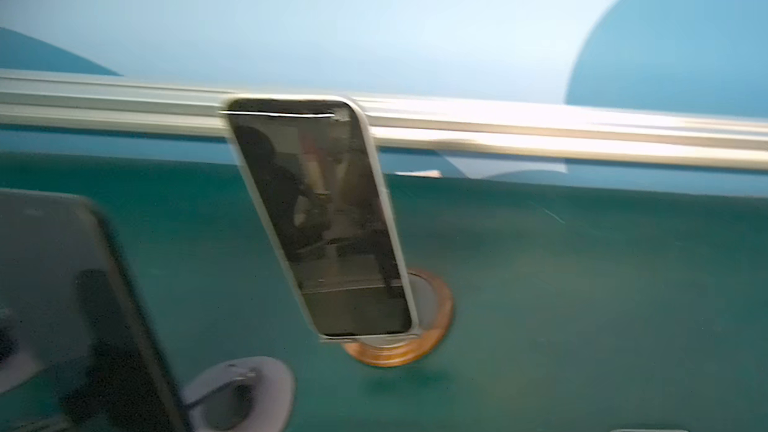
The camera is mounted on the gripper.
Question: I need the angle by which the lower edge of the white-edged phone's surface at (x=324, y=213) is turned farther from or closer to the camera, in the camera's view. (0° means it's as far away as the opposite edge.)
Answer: 24 degrees farther

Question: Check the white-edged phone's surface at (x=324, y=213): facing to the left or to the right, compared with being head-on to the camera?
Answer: left

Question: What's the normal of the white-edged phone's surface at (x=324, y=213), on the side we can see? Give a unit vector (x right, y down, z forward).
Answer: x=-0.27, y=0.38, z=-0.88

